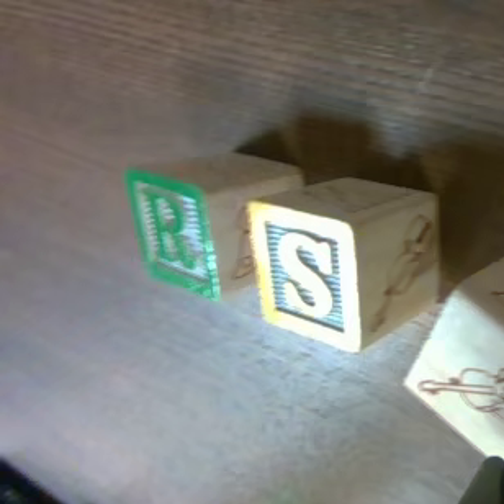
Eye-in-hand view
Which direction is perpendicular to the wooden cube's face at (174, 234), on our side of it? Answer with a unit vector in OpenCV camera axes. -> [-0.75, 0.28, -0.60]
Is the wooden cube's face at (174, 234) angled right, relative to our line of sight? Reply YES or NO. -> NO
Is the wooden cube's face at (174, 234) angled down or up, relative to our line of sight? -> Down.
